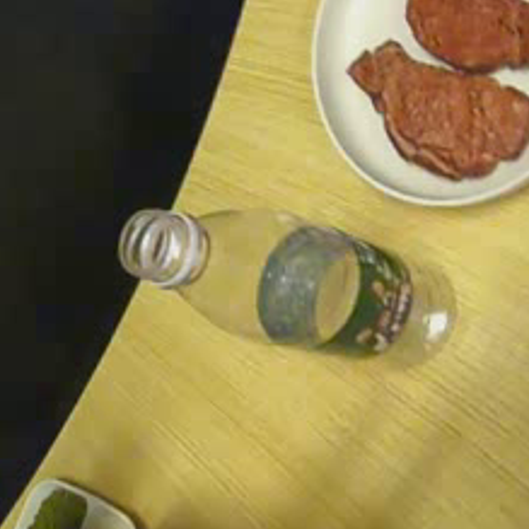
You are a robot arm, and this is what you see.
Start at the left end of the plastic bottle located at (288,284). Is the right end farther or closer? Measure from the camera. farther
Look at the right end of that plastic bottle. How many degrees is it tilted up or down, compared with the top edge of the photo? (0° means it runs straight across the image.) 18° down
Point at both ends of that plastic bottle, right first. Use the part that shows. (447,336) and (123,234)
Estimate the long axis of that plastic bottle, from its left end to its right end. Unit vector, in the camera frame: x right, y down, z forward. [0.73, 0.25, 0.63]
